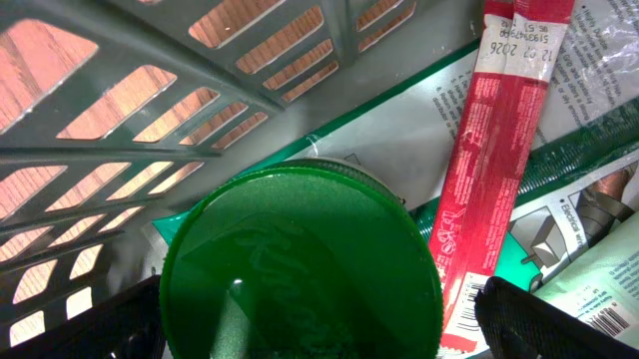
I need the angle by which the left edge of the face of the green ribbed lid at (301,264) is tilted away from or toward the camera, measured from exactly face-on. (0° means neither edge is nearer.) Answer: Away from the camera by 9°.
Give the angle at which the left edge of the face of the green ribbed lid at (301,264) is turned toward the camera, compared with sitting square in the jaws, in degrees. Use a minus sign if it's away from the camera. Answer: -5
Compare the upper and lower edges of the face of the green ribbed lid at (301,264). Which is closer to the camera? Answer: The upper edge.
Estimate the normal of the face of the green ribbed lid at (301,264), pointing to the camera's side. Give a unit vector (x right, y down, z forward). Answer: (-0.10, 0.13, -0.99)
